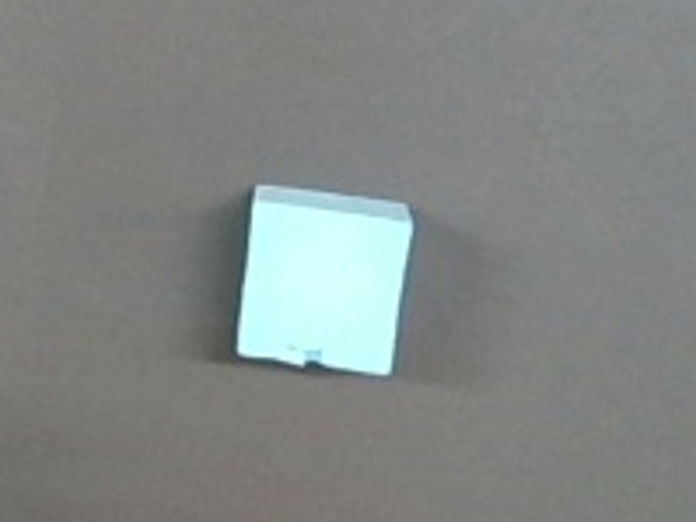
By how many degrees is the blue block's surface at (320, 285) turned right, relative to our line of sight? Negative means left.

2

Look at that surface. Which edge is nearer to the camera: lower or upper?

Upper.

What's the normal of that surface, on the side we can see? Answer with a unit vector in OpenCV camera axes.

(0.05, 0.17, -0.98)

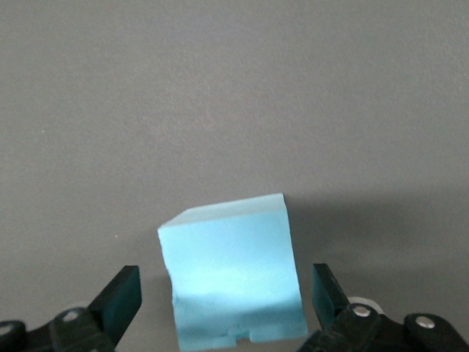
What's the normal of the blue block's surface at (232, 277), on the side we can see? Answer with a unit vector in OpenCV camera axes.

(-0.10, 0.05, -0.99)

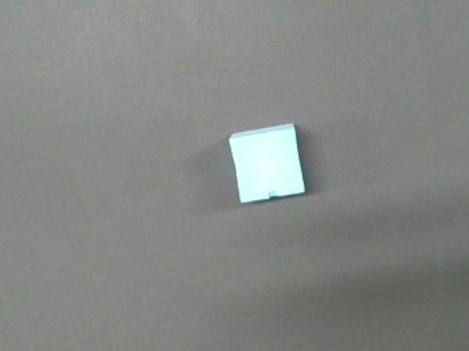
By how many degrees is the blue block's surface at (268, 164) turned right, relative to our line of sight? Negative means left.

-1

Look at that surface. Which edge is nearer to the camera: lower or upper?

Upper.

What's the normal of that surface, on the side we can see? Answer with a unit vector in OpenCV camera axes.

(-0.08, 0.19, -0.98)

